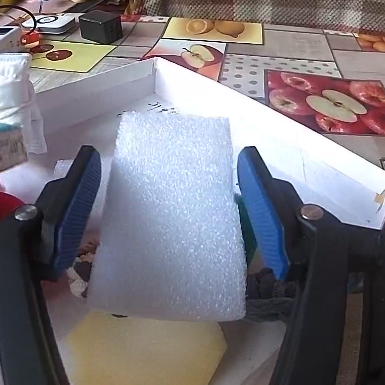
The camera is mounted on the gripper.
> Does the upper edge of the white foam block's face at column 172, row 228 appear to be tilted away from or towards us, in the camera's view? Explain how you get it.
Normal (right, down, forward): [0.05, -0.44, -0.90]
Result: Away
